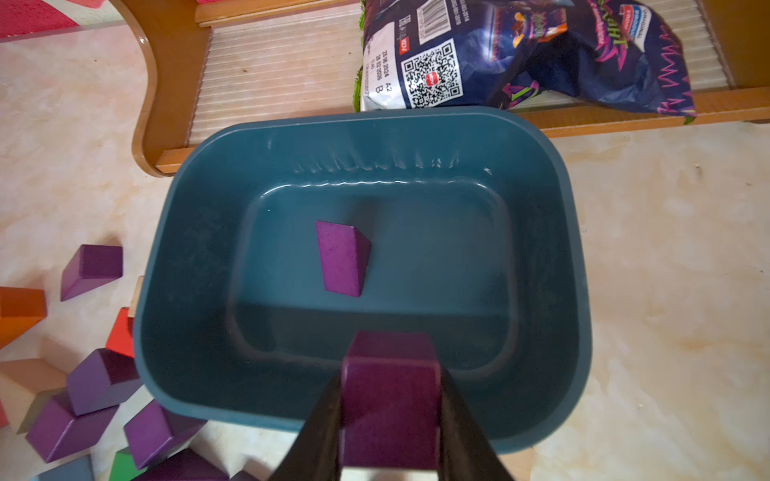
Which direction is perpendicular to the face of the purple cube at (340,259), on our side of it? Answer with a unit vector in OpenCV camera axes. [-0.31, 0.47, -0.82]
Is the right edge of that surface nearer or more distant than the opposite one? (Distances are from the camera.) Nearer
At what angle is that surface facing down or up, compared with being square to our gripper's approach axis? 2° down
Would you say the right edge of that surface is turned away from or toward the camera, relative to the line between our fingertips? Toward
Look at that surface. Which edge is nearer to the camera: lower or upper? Upper
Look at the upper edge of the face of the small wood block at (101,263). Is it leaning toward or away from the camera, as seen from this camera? Away
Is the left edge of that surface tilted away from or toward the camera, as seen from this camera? Toward
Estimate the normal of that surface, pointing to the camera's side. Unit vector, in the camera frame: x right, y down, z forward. [0.81, -0.36, -0.46]
